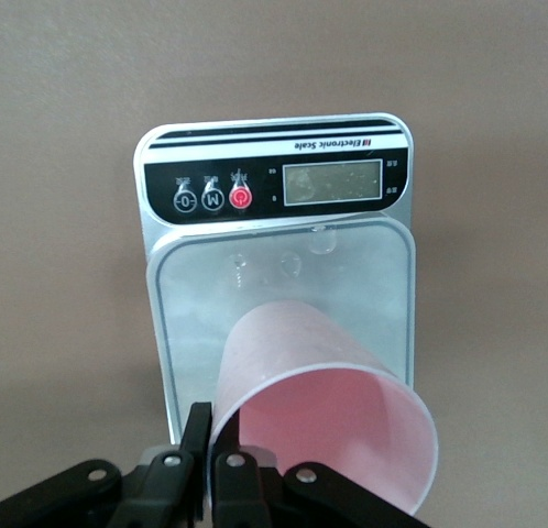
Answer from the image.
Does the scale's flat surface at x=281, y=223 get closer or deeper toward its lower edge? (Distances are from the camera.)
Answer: Deeper
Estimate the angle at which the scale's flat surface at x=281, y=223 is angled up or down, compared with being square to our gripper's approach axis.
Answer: 9 degrees down
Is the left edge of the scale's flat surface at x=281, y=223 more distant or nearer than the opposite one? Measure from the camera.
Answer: Nearer
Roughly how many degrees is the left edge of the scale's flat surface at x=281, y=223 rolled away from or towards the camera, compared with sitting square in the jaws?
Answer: 4 degrees towards the camera
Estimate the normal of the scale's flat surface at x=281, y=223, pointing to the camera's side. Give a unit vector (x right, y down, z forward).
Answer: x=0.15, y=0.23, z=-0.96
